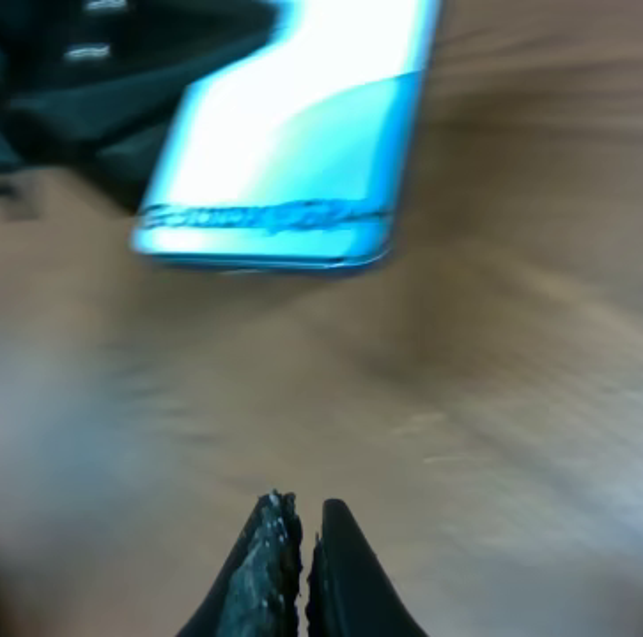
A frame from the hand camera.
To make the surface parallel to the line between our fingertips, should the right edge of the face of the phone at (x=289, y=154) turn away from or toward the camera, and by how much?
turn it 25° away from the camera
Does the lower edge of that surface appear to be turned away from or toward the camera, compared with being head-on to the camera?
toward the camera
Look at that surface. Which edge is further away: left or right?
the left edge
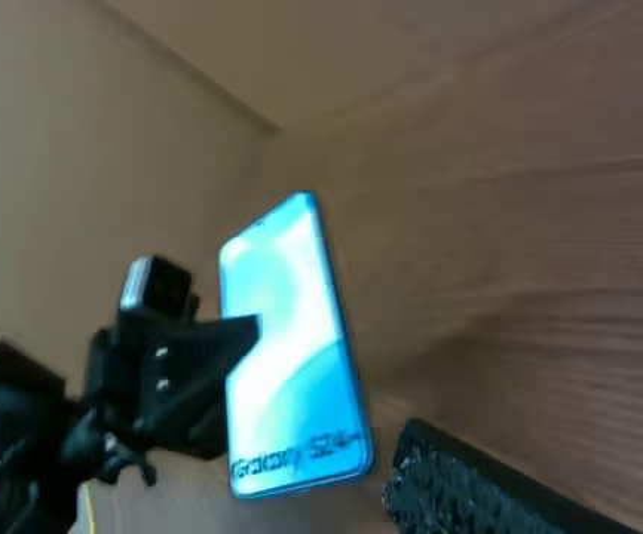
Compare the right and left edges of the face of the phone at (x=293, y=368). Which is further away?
the left edge
